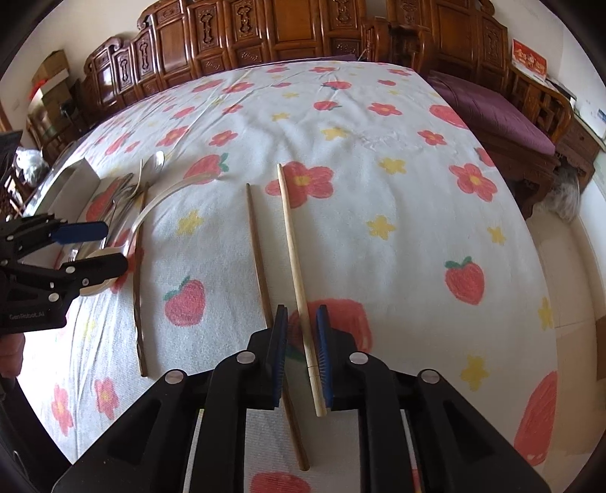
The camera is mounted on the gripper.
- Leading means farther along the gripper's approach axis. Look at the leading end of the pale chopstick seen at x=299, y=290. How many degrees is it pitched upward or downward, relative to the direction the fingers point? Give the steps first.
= Ends: upper x=279, y=163; lower x=321, y=416
Axis, lower to upper (right, down, forward): (-0.16, -0.82, 0.56)
Fingers: (-0.01, -0.22, 0.98)
Result: 43° upward.
